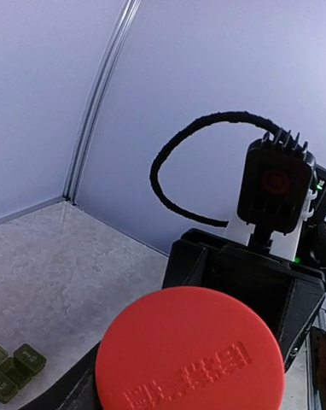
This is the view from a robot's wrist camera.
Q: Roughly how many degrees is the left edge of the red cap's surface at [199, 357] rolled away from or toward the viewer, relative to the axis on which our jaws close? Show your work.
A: Normal (right, down, forward): x=-0.20, y=-0.53, z=-0.82
Line between the fingertips: x=0.98, y=-0.02, z=-0.18
Result: away by 2 degrees
